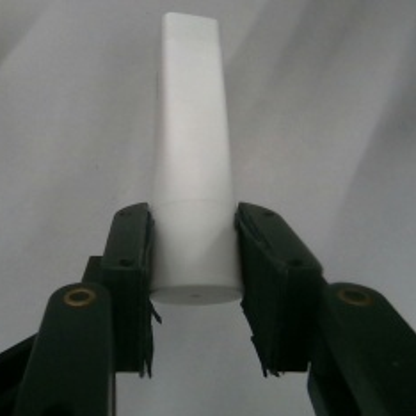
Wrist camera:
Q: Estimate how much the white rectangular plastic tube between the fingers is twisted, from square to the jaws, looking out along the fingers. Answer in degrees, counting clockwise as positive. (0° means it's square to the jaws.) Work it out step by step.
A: Ends: upper 194,11; lower 193,305
Axis, lower to upper (right, down, forward): [-0.01, -0.94, 0.35]
Fingers: [-0.13, -0.29, 0.95]
Result: 3
